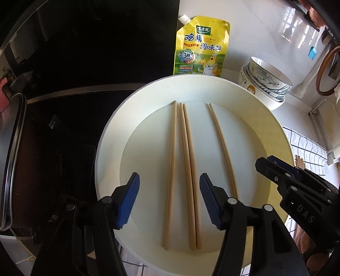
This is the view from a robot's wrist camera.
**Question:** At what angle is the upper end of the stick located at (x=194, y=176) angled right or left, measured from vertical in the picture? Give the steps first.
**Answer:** Ends: upper (x=184, y=103); lower (x=199, y=249)
Result: 6 degrees left

